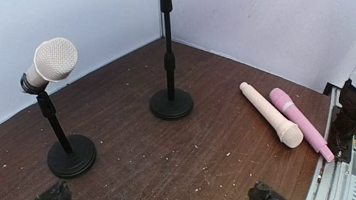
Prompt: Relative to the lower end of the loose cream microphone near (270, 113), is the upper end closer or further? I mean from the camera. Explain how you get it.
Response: Ends: upper (241, 83); lower (299, 145)
Axis, lower to upper (right, down, forward): [-0.26, -0.54, 0.80]
Result: Further

